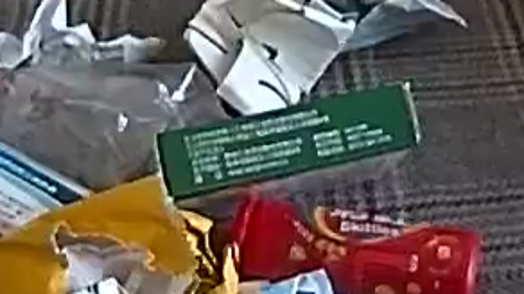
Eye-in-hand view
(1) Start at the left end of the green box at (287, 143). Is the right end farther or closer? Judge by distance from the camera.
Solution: farther
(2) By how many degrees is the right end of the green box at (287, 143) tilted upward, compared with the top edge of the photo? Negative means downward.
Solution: 13
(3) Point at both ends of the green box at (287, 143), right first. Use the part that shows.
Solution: (417, 112) and (156, 173)
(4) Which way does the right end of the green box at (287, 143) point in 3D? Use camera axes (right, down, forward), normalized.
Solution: x=0.96, y=-0.22, z=0.19
